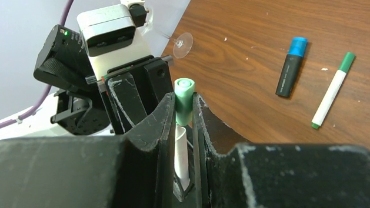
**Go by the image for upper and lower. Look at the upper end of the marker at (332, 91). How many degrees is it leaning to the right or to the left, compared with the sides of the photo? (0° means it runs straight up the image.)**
To the right by 27°.

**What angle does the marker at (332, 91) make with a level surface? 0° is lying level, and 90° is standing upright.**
0°.

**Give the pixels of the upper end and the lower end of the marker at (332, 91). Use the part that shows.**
(352, 52) and (313, 127)

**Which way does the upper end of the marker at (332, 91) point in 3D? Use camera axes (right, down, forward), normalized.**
(0.44, -0.88, -0.16)

